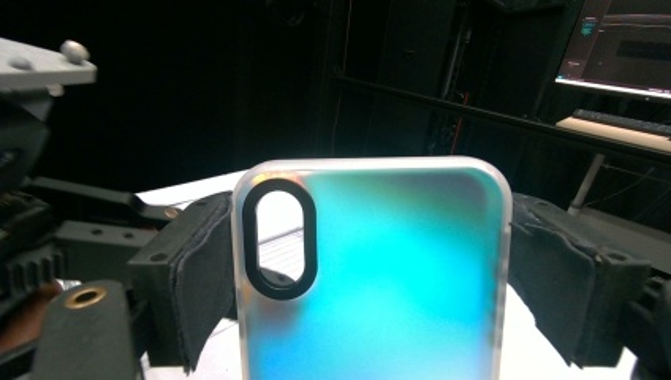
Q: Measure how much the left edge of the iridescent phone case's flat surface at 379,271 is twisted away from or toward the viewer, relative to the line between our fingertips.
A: 0 degrees
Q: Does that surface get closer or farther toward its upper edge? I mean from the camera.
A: closer
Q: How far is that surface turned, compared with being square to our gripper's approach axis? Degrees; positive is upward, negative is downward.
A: 11
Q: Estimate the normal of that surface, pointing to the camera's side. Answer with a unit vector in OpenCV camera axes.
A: x=0.00, y=0.13, z=-0.99
